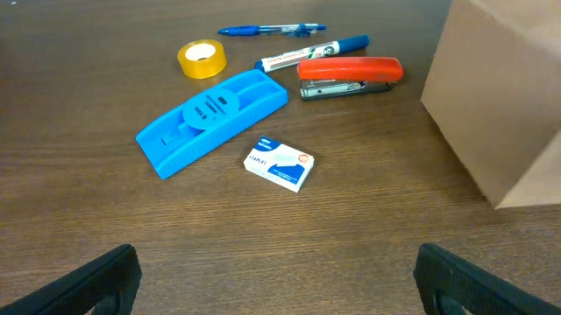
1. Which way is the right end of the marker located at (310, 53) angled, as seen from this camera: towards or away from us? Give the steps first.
Ends: right (368, 39); left (255, 67)
Axis, left to right (right, down, forward): x=0.95, y=-0.28, z=0.13
Result: away
